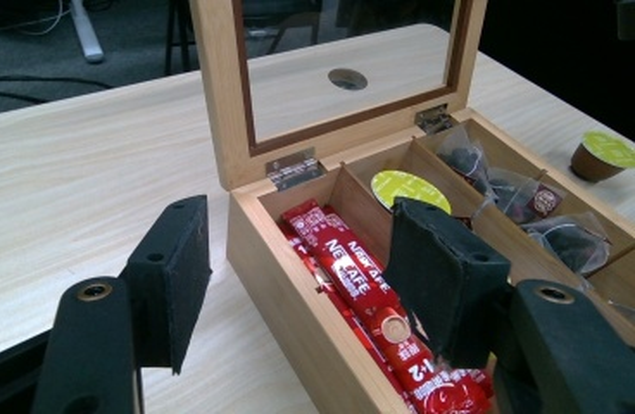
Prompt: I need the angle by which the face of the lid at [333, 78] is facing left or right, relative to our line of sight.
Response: 41 degrees right

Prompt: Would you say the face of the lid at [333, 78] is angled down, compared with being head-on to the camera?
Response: yep

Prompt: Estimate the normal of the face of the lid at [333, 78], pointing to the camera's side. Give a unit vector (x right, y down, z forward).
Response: (0.62, 0.36, -0.70)

